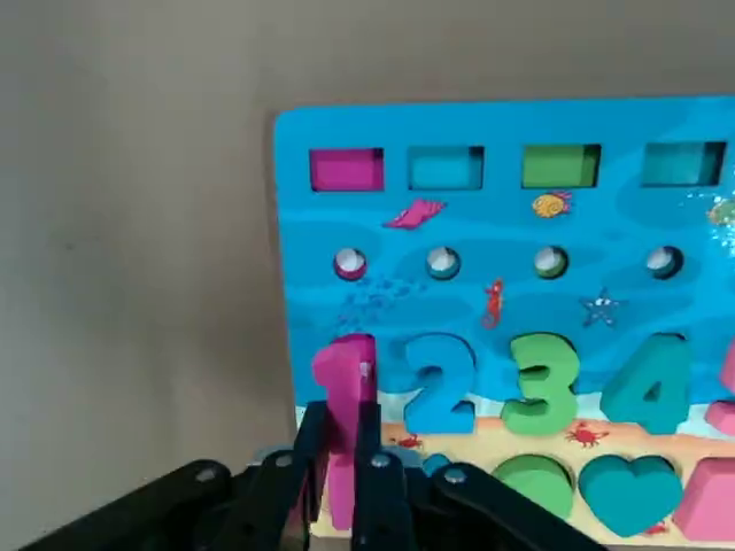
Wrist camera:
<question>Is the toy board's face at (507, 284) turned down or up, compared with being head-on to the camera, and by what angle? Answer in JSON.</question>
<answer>{"direction": "down", "degrees": 16}</answer>
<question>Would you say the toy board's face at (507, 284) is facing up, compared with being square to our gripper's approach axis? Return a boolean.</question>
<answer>False</answer>
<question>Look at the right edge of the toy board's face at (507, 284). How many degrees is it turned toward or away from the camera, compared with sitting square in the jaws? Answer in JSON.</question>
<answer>{"direction": "toward", "degrees": 2}</answer>
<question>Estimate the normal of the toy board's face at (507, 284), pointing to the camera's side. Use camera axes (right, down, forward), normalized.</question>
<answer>(-0.06, 0.26, -0.96)</answer>
